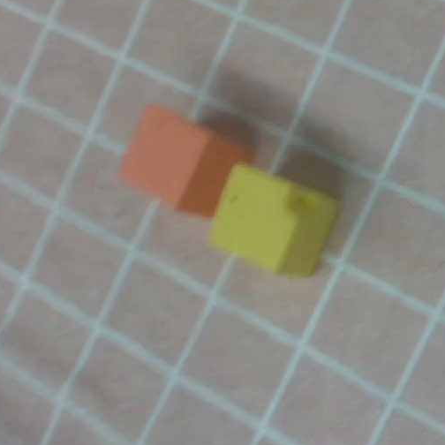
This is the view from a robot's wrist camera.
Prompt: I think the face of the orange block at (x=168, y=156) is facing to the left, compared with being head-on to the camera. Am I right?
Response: yes

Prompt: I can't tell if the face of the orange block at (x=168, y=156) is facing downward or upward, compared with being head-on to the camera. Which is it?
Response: up

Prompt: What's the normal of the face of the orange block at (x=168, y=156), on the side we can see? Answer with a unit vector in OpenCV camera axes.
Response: [-0.54, -0.10, -0.84]

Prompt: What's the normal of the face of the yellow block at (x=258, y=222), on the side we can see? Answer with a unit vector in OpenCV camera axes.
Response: [-0.46, -0.05, -0.88]

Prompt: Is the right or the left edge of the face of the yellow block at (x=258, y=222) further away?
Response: left

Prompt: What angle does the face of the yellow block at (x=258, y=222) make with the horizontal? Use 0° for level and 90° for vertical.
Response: 5 deg

